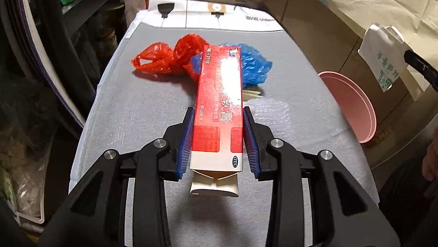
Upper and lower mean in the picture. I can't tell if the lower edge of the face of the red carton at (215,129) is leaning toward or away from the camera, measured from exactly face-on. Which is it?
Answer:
toward
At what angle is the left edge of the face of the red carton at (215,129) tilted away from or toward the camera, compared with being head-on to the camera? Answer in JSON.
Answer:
{"direction": "away", "degrees": 1}
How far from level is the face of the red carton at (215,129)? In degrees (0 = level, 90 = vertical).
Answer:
10°
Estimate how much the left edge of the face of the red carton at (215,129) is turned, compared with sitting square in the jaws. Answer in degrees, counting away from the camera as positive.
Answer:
1
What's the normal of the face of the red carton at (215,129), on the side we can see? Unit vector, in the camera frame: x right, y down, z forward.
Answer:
[-0.01, -0.39, -0.92]
